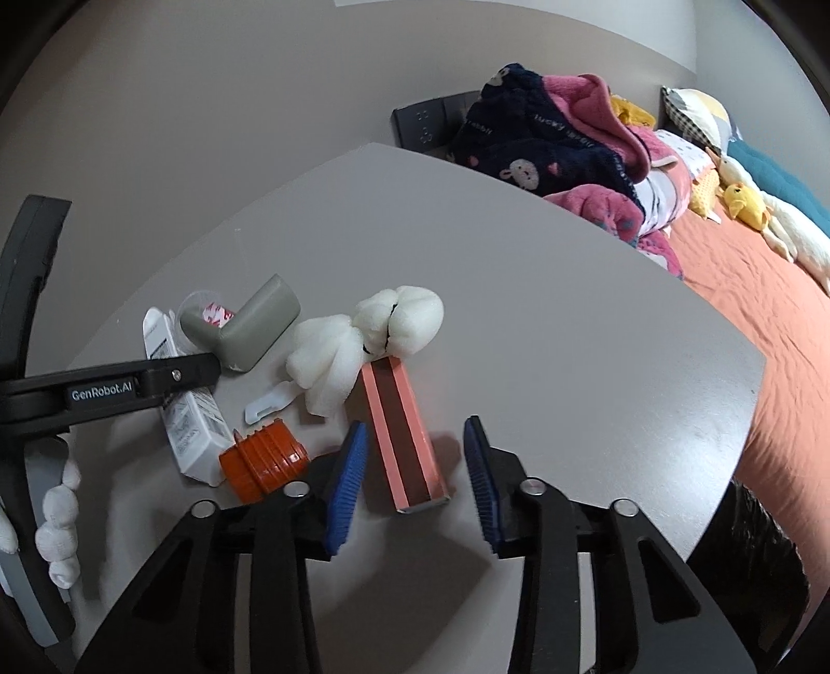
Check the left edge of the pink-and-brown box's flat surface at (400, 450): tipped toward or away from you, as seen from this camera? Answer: Away.
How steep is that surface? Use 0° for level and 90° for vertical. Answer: 2°.
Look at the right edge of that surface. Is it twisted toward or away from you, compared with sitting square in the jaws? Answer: Toward.
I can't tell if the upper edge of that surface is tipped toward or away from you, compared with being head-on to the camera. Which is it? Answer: Away.
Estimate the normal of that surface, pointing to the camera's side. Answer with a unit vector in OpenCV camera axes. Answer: [-0.19, -0.57, -0.80]
